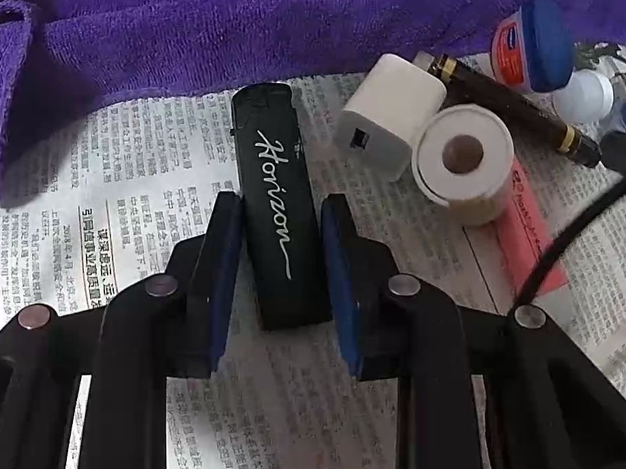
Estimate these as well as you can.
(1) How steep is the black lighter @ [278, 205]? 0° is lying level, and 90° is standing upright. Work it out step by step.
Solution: Ends: upper [258, 84]; lower [299, 326]
Axis, lower to upper (right, down, forward): (-0.19, -0.95, 0.25)
Up: (0.11, -0.27, -0.96)
Result: 0 degrees
